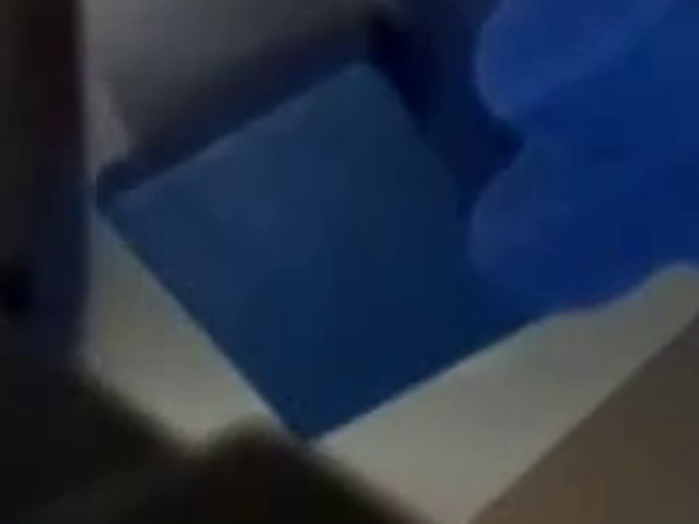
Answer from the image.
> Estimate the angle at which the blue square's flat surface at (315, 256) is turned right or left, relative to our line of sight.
right by 4°
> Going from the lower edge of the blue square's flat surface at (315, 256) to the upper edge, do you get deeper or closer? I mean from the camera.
closer
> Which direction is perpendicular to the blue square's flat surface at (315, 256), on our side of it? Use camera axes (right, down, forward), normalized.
(0.07, 0.56, -0.82)
